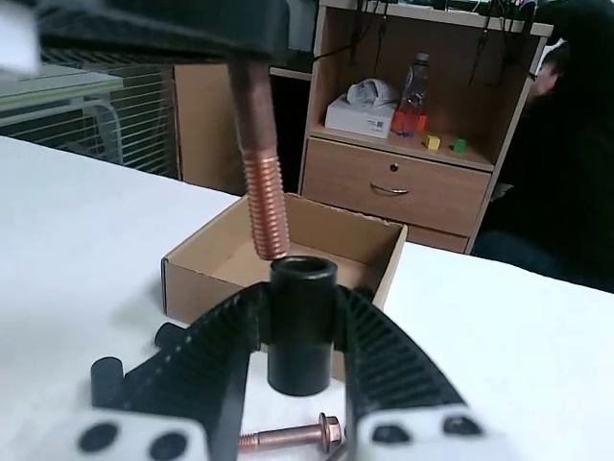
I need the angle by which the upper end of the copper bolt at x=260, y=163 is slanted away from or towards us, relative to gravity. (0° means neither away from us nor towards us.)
13 degrees away

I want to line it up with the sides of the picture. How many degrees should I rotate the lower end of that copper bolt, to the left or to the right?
turn it 8 degrees left

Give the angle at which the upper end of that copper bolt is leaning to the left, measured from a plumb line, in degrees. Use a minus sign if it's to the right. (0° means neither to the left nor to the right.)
12

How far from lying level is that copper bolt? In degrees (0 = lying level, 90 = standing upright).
72 degrees

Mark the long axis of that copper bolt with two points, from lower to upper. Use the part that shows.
x=273, y=259 and x=246, y=59

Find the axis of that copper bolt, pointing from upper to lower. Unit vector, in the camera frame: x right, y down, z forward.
x=0.11, y=0.96, z=0.27

